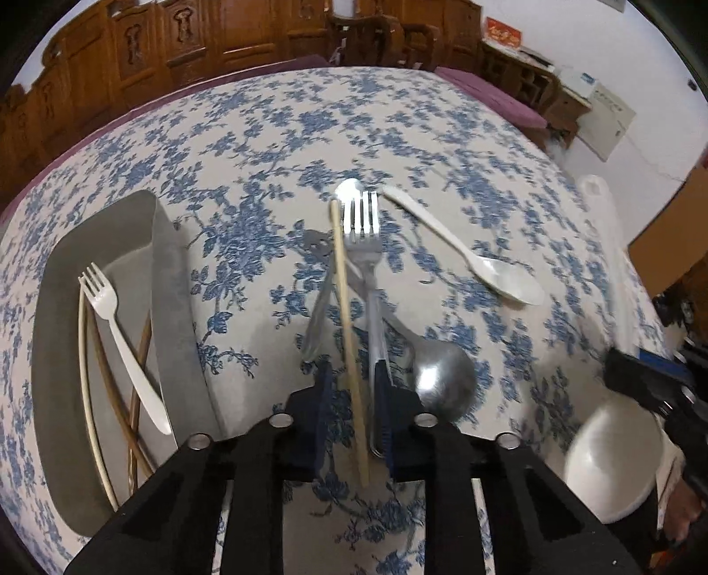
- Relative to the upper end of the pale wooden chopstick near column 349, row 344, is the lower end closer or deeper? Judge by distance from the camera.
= Closer.
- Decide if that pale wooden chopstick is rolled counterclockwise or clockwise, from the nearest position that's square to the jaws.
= CCW.
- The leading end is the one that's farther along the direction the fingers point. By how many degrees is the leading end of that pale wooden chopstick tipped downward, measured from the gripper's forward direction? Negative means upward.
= -51
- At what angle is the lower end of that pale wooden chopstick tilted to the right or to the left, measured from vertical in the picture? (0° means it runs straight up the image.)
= Right by 6 degrees.
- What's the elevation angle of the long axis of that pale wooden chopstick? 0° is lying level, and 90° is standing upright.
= 2 degrees.
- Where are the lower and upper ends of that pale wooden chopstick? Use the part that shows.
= column 365, row 487 and column 334, row 199
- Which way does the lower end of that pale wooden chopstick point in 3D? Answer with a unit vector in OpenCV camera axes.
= (0.11, 0.89, -0.44)
